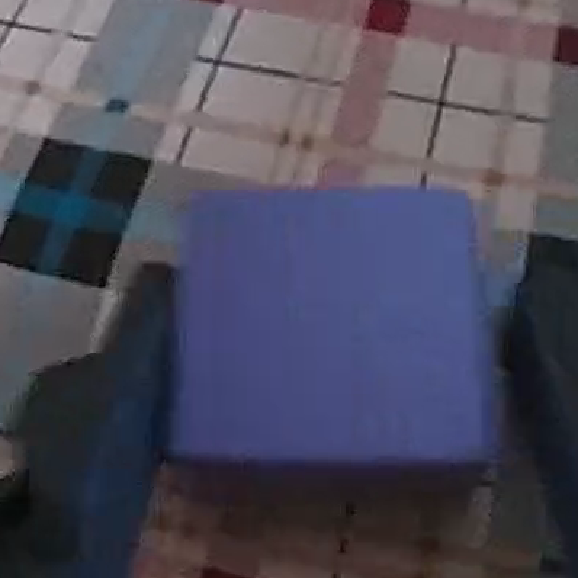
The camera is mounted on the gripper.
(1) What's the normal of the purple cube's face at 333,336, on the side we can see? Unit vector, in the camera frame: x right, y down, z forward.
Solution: (-0.14, -0.43, -0.89)
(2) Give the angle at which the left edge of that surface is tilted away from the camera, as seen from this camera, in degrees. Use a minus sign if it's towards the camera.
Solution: 6
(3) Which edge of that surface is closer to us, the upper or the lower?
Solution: Lower.
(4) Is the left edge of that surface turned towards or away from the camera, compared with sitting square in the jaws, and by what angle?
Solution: 6 degrees away.
